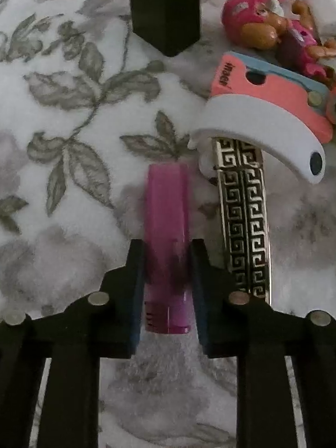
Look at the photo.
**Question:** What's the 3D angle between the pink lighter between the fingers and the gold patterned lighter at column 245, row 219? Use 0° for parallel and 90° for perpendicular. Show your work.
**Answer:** Ends: lower column 168, row 334; upper column 164, row 163
Axis, upper to lower (right, down, forward): x=0.02, y=0.99, z=-0.14
Other ends: upper column 235, row 134; lower column 250, row 304
Other axis, lower to upper: x=-0.09, y=-0.99, z=-0.05
Result: 12°

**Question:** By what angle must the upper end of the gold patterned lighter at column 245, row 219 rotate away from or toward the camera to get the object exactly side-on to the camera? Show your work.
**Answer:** Ends: upper column 235, row 134; lower column 250, row 304
Axis, lower to upper (right, down, forward): x=-0.09, y=-0.99, z=-0.05
Result: turn it 4° away from the camera

